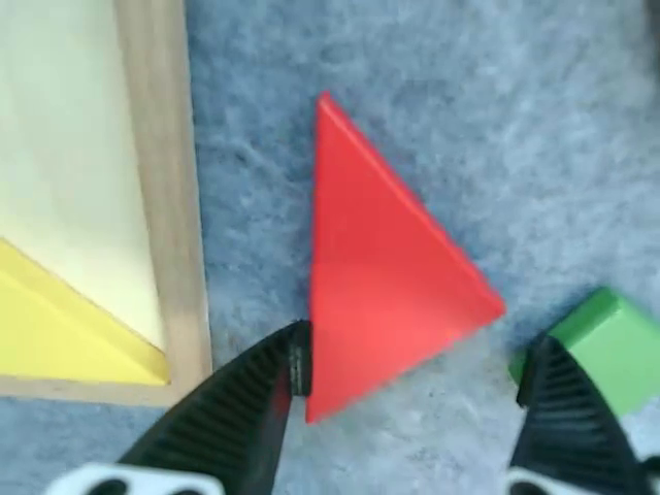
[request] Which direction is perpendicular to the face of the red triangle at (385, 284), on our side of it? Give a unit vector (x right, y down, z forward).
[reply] (-0.07, 0.45, -0.89)
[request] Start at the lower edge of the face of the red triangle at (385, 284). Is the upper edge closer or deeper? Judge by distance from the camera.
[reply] Closer.
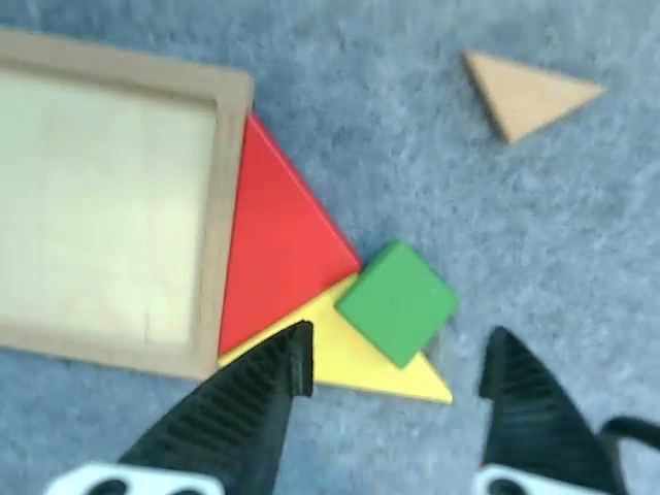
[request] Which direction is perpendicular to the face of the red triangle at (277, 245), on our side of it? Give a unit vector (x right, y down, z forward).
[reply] (-0.08, 0.32, -0.94)
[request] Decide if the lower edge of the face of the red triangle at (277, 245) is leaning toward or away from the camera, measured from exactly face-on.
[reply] Away from the camera.
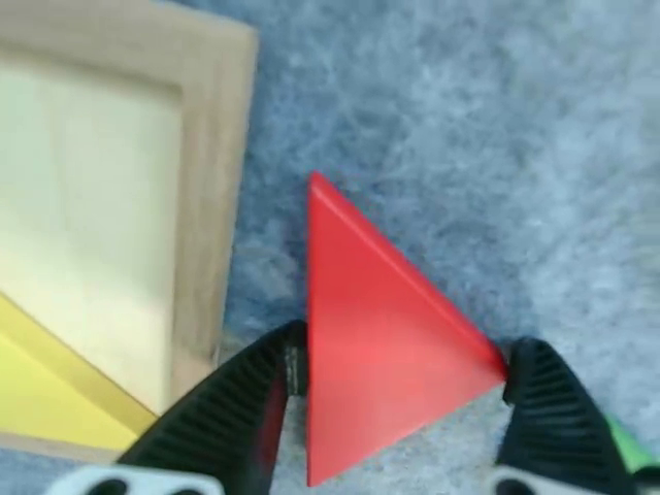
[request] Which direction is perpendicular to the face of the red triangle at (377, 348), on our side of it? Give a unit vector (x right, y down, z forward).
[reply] (0.00, 0.52, -0.85)
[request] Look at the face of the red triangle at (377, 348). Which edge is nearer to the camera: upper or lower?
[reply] The upper edge.
